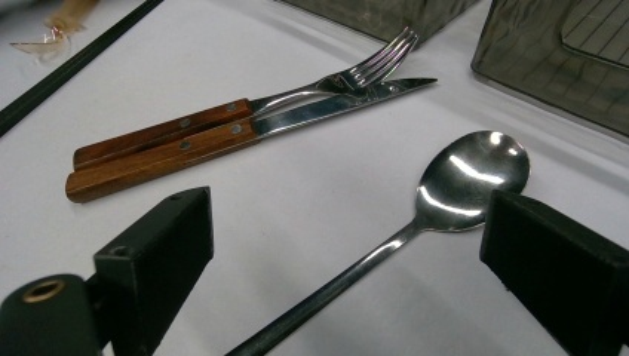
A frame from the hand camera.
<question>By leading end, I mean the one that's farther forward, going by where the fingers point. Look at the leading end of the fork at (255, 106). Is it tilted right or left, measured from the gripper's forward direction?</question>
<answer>Right</answer>
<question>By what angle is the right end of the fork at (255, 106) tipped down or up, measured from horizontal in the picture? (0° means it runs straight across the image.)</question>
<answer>Up by 16°</answer>
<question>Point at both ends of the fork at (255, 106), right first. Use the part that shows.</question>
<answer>(422, 58) and (70, 161)</answer>
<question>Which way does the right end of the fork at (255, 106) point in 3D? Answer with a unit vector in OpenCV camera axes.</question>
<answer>[0.93, -0.32, 0.18]</answer>
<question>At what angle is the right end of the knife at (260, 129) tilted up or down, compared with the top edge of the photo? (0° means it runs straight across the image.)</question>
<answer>Up by 17°</answer>
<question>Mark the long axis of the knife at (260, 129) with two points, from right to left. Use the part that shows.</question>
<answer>(434, 74) and (65, 191)</answer>
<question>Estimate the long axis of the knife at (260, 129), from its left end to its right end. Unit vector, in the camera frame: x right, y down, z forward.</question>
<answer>[0.93, -0.33, 0.16]</answer>
